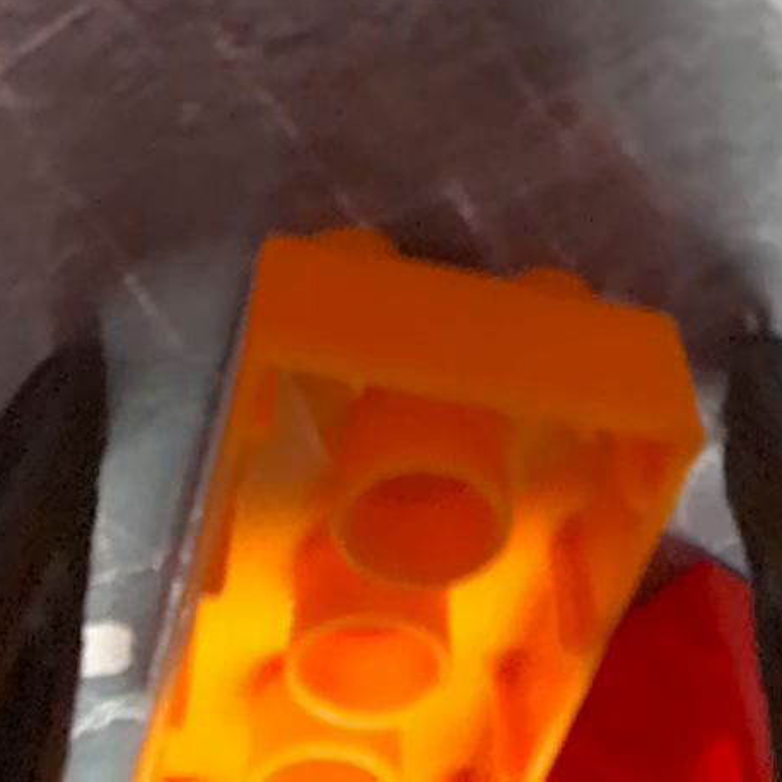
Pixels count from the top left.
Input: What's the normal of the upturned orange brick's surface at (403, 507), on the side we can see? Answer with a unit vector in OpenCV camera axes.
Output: [0.01, 0.77, -0.64]
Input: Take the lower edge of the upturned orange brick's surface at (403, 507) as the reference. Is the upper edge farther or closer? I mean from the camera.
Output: Closer
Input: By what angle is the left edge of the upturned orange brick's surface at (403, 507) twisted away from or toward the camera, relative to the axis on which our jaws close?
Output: Toward by 1°
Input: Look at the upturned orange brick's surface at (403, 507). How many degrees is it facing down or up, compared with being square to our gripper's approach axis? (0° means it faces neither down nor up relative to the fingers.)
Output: Up by 4°
